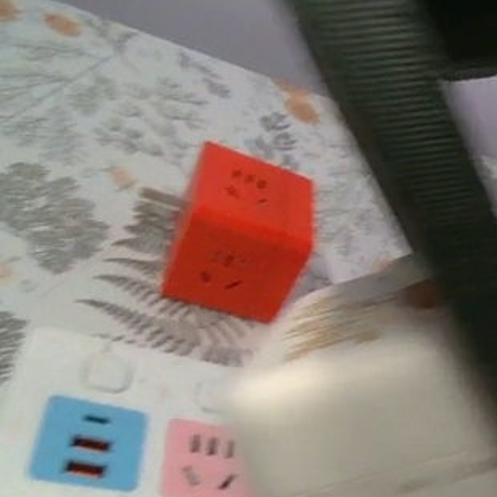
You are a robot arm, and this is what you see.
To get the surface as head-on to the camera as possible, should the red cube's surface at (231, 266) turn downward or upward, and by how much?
Turn it 41° upward
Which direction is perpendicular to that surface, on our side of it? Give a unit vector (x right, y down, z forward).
(-0.04, 0.64, -0.77)
